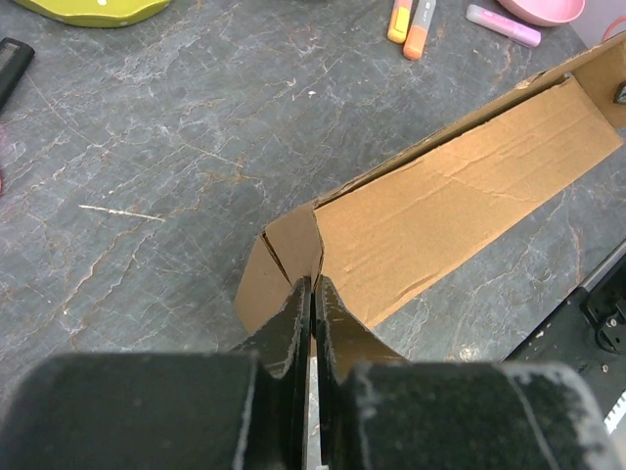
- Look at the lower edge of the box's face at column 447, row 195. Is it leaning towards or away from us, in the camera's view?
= Towards
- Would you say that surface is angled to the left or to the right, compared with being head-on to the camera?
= Right
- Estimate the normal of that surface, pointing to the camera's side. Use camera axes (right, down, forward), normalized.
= [0.25, -0.30, -0.92]
